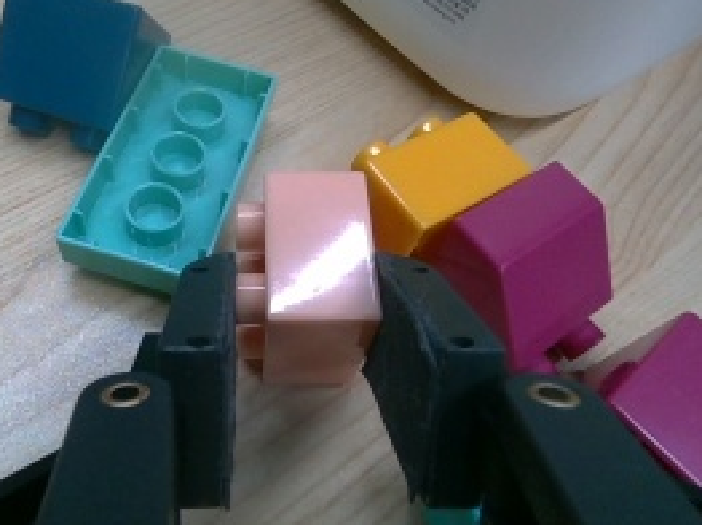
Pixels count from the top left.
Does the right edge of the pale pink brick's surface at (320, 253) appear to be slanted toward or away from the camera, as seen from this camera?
Away
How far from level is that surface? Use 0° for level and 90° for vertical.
5 deg
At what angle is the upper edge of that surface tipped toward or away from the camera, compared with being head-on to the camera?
28 deg away
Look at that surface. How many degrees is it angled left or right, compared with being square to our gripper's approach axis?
4 deg right
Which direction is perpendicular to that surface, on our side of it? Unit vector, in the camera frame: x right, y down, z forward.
x=0.20, y=-0.45, z=-0.87
